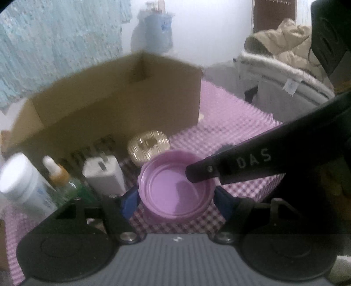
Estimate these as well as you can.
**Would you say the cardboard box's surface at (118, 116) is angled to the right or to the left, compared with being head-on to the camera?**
right

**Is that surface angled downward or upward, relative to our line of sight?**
down

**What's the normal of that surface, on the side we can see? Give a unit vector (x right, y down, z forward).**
(0.56, 0.53, -0.63)

